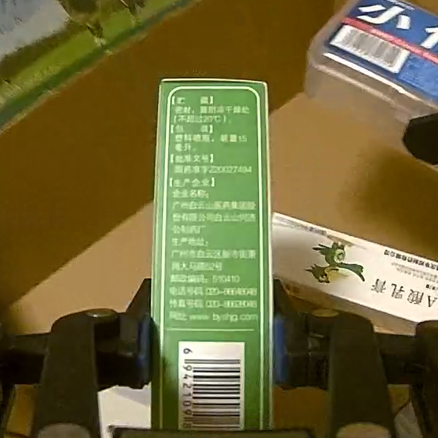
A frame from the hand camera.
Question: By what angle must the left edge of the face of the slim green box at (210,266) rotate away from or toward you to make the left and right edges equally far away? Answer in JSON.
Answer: {"turn": "away", "degrees": 1}

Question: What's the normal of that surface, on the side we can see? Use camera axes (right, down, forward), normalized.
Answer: [0.03, -0.18, -0.98]

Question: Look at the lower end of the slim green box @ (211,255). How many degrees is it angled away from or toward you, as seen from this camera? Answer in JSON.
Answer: {"direction": "toward", "degrees": 7}

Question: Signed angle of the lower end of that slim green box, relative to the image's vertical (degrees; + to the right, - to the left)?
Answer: 0

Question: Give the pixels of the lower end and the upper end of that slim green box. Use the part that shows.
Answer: (211,430) and (212,79)

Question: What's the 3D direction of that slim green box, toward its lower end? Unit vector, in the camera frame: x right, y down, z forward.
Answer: [0.00, 0.98, -0.18]

